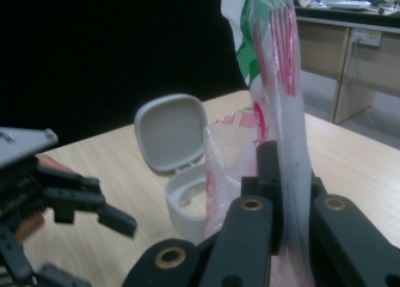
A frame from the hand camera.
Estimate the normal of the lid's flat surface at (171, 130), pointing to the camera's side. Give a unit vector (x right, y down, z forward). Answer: x=0.55, y=0.38, z=-0.75
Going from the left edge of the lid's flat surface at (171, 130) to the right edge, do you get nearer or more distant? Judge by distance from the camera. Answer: More distant
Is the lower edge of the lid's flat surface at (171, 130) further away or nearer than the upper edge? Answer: Further away
